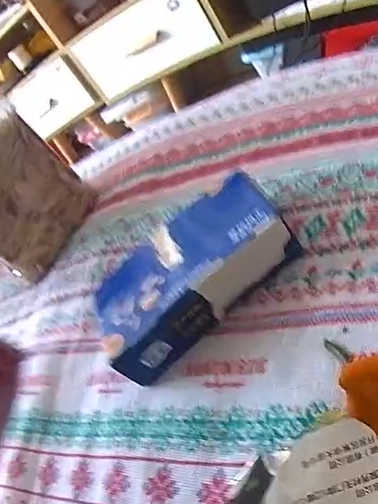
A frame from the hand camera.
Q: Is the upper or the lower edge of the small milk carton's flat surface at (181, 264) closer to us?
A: the lower edge
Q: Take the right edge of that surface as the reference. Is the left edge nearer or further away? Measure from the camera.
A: further away
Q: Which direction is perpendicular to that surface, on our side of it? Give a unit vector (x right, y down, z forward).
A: x=-0.59, y=-0.61, z=-0.53
